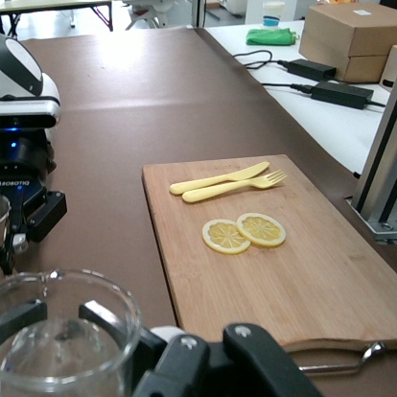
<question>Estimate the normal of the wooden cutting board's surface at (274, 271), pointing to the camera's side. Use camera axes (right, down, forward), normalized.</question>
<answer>(0.08, -0.80, -0.60)</answer>
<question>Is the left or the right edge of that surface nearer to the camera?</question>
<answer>the left edge</answer>
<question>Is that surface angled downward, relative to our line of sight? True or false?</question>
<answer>false</answer>
